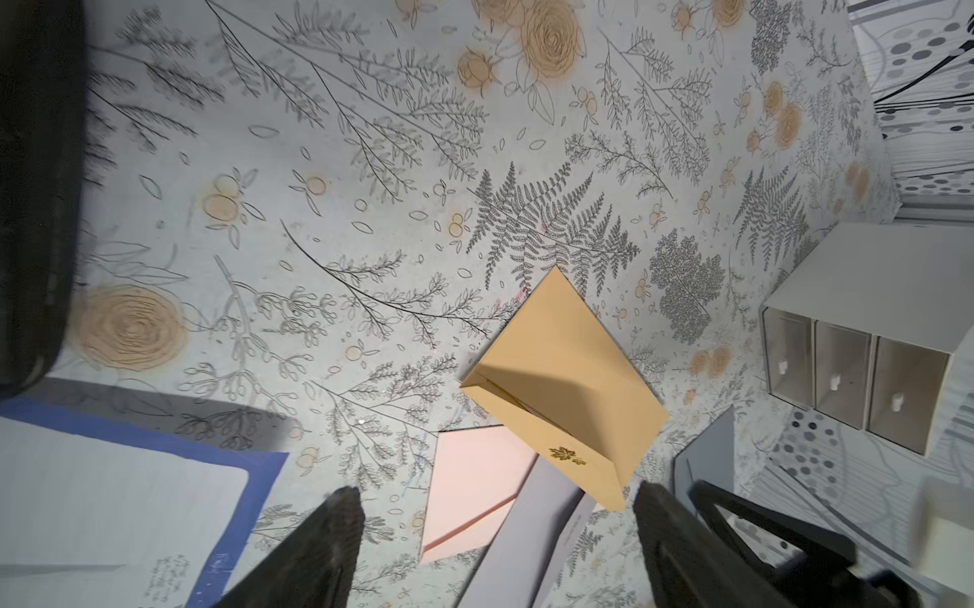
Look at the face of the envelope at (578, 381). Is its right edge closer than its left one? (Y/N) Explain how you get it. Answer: Normal (right, down, forward): x=0.44, y=0.17, z=-0.88
Result: N
